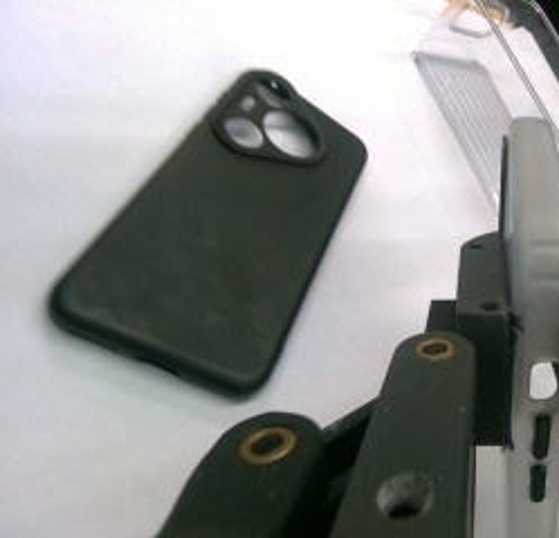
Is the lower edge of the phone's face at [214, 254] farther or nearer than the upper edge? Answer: nearer
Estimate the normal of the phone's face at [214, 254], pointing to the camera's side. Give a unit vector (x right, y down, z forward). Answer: x=0.36, y=-0.43, z=-0.83
